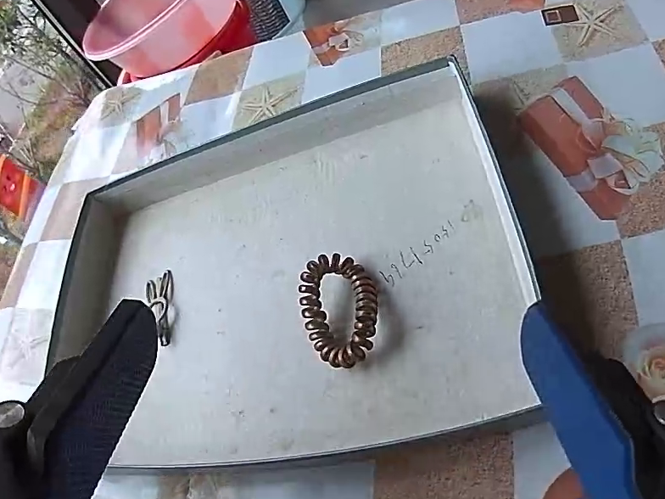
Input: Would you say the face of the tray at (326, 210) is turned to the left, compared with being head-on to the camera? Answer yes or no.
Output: Yes
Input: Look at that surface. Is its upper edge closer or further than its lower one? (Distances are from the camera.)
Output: Further
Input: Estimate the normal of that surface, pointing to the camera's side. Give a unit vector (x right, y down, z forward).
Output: x=-0.39, y=-0.47, z=-0.79
